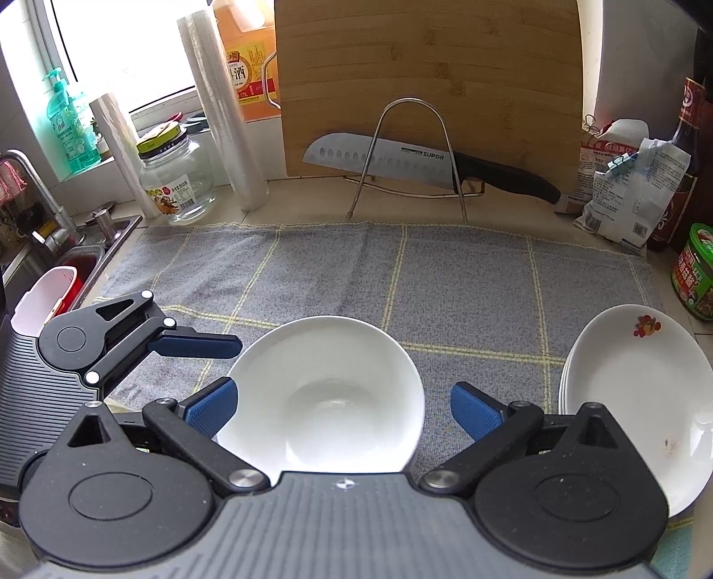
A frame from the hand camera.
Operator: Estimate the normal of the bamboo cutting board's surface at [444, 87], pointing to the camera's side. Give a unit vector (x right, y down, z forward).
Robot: (-0.22, 0.48, -0.85)
